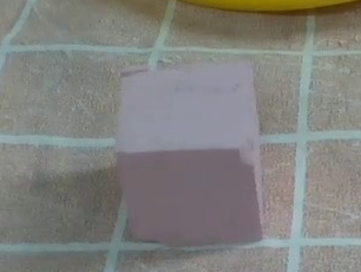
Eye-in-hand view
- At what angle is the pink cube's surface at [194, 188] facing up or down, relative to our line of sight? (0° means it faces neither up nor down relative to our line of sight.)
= down by 46 degrees
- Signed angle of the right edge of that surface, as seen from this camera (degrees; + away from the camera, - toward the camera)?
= -6
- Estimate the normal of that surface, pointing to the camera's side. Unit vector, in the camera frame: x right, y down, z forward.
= (-0.09, 0.68, -0.73)
